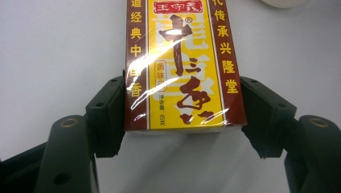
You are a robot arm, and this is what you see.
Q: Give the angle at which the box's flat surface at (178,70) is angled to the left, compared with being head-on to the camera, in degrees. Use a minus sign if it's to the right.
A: -4
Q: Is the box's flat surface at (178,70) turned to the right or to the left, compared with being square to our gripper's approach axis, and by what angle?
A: 1° to the right
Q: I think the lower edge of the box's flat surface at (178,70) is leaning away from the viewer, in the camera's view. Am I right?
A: Nope
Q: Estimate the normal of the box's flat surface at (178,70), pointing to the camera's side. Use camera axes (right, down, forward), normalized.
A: (0.02, -0.29, -0.96)
